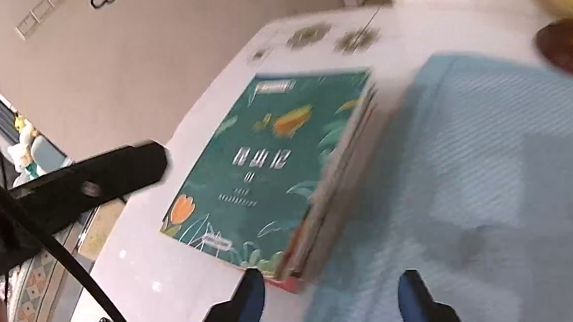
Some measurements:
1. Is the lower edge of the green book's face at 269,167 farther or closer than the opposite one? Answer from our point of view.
Closer
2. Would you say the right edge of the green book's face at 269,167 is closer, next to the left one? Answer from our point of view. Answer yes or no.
Yes
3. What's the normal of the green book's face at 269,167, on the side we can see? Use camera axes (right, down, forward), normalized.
[-0.43, -0.59, -0.68]
